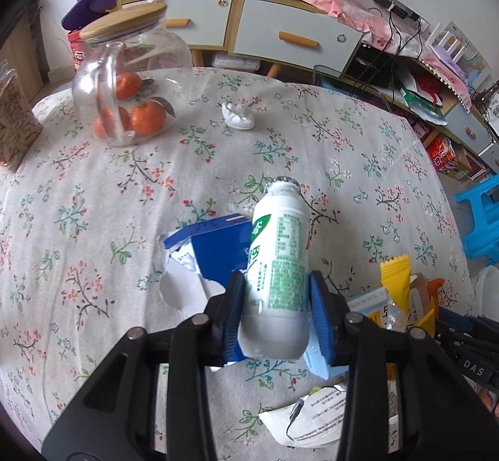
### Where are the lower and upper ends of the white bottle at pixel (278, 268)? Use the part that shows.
(272, 358) and (284, 176)

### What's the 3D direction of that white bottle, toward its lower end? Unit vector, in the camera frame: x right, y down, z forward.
(-0.14, 0.81, -0.57)

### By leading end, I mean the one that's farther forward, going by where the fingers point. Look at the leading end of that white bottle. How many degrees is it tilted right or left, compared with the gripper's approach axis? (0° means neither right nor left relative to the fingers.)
right by 5°

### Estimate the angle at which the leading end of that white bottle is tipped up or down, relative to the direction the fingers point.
up by 37°

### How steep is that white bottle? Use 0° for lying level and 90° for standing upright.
13°

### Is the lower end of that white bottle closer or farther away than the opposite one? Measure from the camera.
closer

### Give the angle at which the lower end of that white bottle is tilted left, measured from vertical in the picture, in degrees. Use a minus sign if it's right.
4

